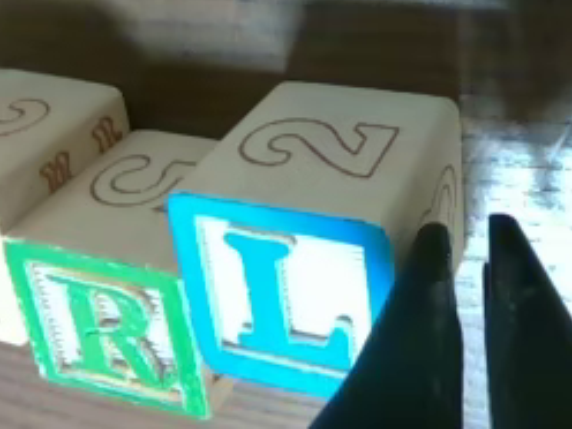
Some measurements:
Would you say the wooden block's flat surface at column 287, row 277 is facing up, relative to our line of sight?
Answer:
No.
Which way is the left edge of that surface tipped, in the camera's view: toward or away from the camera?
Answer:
Away.
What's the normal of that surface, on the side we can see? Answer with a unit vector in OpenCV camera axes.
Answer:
[-0.39, 0.55, -0.74]
